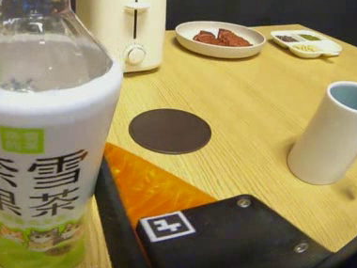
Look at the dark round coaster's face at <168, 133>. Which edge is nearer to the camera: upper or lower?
lower
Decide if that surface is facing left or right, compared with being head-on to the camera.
right
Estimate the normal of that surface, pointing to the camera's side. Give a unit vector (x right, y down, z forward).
[0.16, -0.76, -0.63]
